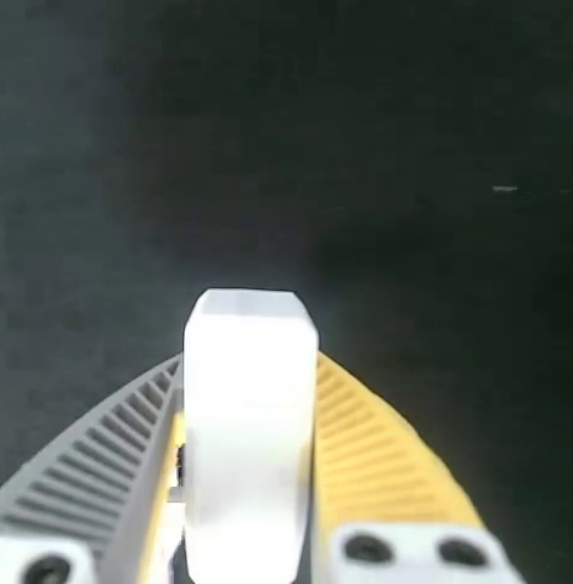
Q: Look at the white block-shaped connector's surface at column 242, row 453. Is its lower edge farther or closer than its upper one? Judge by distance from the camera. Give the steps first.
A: Normal (right, down, forward): x=0.08, y=0.13, z=-0.99
Result: Farther
